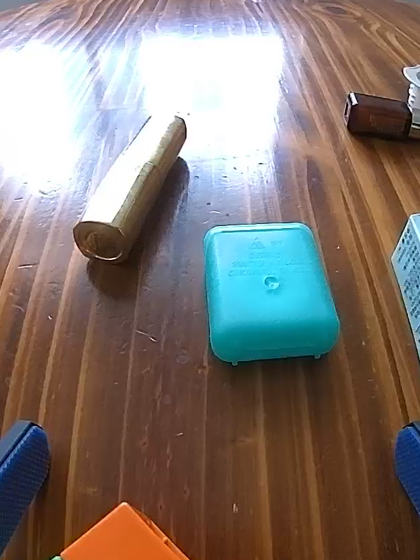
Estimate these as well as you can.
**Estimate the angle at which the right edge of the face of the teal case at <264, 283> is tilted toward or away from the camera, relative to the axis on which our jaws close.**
2 degrees toward the camera.

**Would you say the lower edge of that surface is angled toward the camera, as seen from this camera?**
Yes.

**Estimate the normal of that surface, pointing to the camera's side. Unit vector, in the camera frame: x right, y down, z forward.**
(-0.03, -0.64, -0.76)

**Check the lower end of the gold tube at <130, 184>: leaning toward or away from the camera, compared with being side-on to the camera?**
Toward the camera.

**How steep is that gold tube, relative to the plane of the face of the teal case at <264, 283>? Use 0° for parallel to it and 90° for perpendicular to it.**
2 degrees.

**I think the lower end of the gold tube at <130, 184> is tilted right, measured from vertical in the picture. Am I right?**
No.

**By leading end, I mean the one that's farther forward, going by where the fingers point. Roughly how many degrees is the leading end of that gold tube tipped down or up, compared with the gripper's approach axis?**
40 degrees up.

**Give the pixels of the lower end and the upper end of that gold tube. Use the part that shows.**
<90, 258> and <173, 113>

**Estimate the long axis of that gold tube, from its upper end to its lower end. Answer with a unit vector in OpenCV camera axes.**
(-0.23, 0.77, -0.59)

